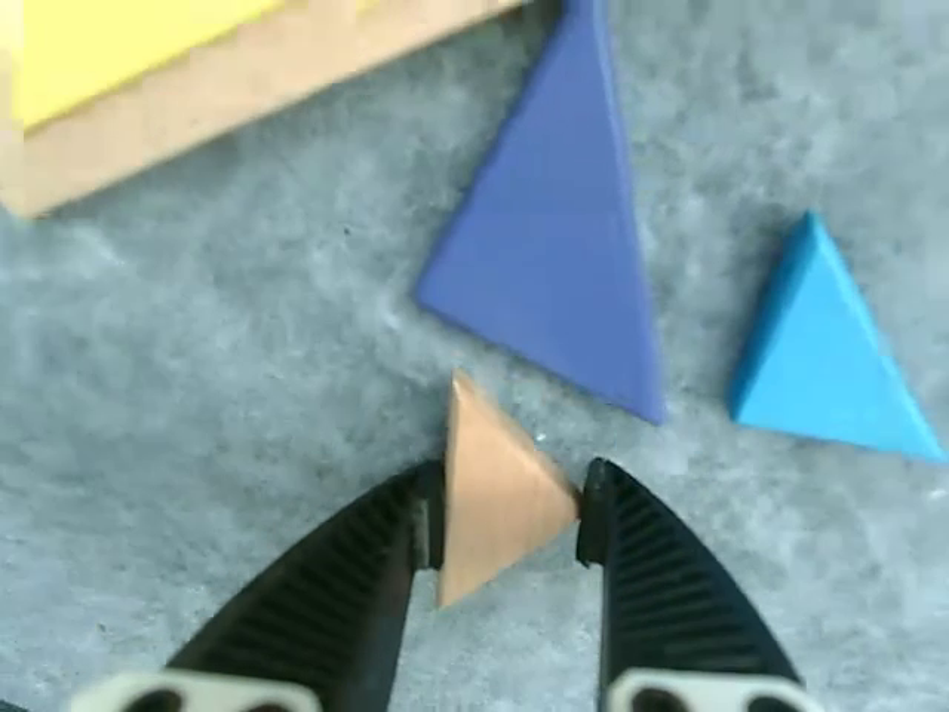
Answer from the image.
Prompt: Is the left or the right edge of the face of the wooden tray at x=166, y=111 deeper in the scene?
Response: the left edge

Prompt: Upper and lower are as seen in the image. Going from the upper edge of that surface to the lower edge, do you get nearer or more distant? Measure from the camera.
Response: more distant

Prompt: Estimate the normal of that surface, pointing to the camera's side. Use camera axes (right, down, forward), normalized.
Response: (-0.09, 0.56, -0.82)

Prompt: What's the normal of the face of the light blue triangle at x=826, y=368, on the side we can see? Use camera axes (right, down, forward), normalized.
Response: (-0.13, 0.50, -0.86)

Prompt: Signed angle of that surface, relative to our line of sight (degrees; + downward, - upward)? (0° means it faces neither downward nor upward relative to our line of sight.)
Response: 32

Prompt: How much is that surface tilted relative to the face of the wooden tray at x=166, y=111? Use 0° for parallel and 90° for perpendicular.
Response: 4°

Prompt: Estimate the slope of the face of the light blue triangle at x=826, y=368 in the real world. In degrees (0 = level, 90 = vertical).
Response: 3°

